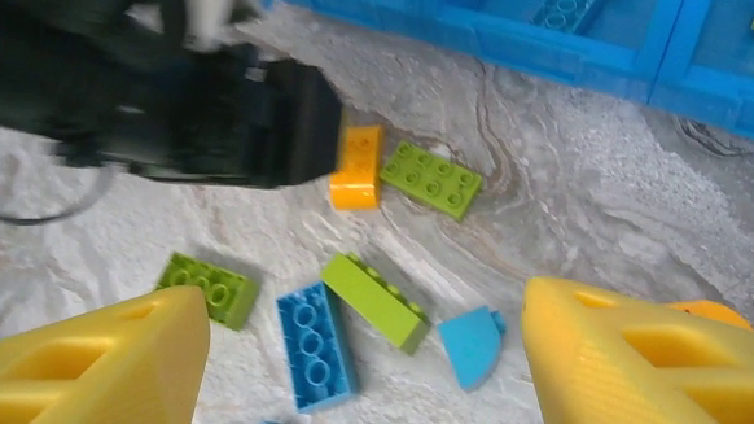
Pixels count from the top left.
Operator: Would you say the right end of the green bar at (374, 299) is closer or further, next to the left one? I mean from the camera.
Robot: Closer
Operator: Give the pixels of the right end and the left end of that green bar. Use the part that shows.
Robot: (421, 340) and (330, 261)
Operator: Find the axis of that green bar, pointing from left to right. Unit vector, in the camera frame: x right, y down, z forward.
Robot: (0.73, 0.53, -0.43)
